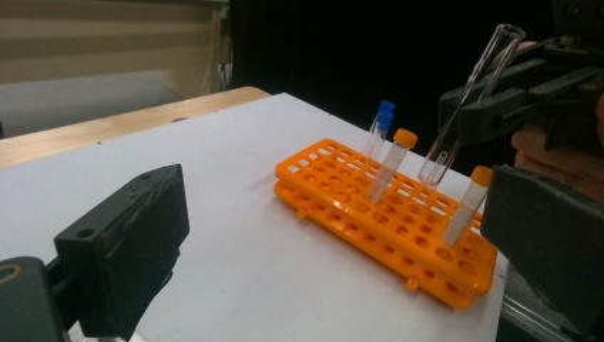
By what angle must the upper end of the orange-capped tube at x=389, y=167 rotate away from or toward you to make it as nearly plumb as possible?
turn it 5 degrees toward me
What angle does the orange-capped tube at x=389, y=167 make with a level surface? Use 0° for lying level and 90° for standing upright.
82 degrees
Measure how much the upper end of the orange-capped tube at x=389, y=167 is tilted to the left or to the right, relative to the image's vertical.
29 degrees right
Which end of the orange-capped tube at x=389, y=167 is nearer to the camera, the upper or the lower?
upper
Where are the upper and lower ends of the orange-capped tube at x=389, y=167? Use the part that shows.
x=409, y=131 and x=370, y=201
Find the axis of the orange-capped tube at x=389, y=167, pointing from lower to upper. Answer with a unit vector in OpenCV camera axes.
(0.31, -0.81, -0.49)
